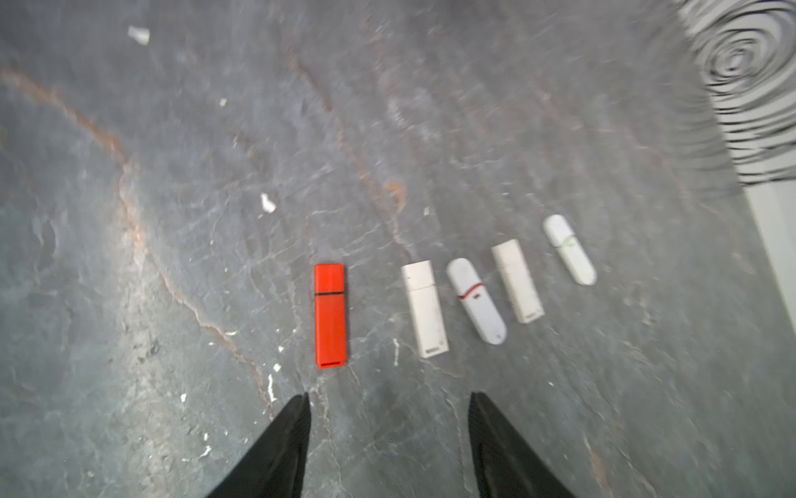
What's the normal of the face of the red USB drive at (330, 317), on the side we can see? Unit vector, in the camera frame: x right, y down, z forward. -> [0.35, -0.17, -0.92]
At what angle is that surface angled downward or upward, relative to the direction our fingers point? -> Upward by 38°.
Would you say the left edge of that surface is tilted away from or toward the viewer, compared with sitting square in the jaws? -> Toward the viewer.
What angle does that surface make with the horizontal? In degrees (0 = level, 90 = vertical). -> 2°.
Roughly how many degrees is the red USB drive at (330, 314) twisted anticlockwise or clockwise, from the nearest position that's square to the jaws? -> Anticlockwise by 6°.
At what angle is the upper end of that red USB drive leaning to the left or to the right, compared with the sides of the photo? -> To the left by 2°.
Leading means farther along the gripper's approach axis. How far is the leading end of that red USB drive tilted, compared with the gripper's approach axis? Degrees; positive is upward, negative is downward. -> 54
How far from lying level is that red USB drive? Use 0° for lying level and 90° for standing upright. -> 0°.
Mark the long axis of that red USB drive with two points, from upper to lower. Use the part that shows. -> (328, 264) and (331, 367)
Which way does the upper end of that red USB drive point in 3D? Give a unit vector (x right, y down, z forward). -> [-0.08, -0.98, 0.16]
